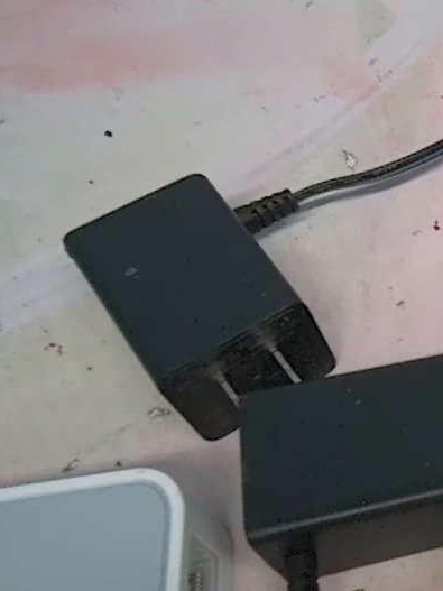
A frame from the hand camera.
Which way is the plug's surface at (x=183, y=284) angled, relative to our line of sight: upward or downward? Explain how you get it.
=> Normal (right, down, forward): (-0.35, -0.62, -0.70)
Result: upward
